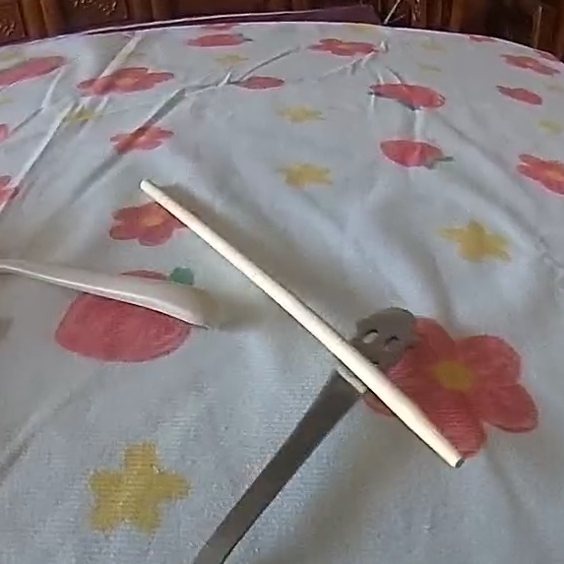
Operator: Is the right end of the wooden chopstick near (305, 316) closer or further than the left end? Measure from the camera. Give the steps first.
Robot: Ends: right (459, 466); left (140, 181)
Axis, left to right (right, down, forward): x=0.56, y=0.48, z=-0.67
Result: Closer.
